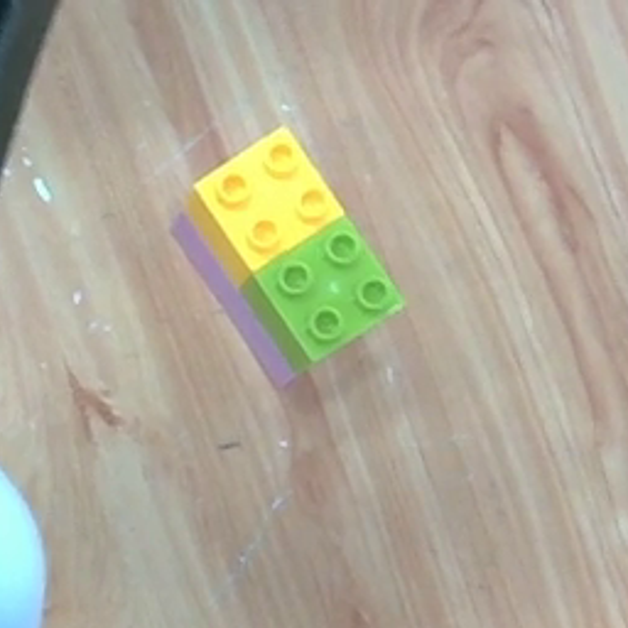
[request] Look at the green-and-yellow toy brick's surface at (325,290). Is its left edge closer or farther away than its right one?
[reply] Closer
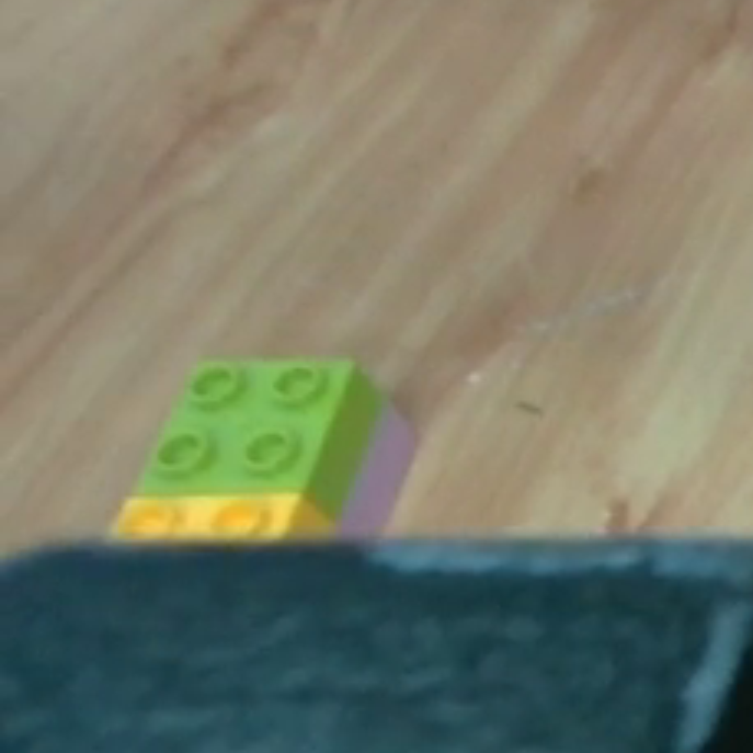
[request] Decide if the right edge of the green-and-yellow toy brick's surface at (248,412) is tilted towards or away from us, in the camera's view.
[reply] Towards us
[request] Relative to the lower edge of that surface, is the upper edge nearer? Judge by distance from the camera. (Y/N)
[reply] N
